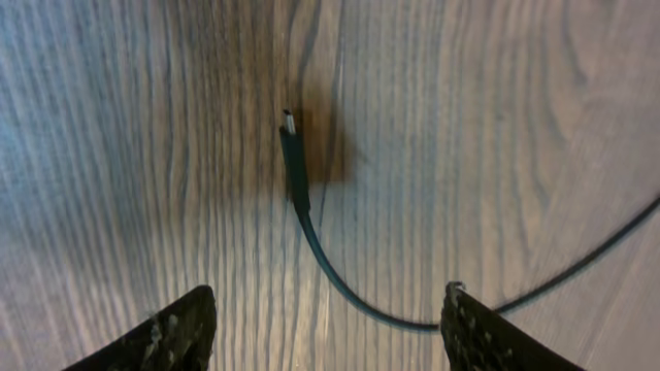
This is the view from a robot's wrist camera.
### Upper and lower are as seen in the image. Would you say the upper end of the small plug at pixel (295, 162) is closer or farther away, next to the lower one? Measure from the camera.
closer

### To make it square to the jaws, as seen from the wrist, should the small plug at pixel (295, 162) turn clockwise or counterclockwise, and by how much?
turn it CW by 7 degrees

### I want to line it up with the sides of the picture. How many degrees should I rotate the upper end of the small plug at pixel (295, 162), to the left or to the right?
turn it right by 10 degrees

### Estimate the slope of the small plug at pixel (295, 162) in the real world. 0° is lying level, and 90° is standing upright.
1 degree

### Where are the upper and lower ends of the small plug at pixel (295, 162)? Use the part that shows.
(286, 110) and (303, 213)

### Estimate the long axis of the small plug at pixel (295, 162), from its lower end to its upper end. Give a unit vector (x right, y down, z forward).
x=-0.11, y=-0.90, z=-0.43

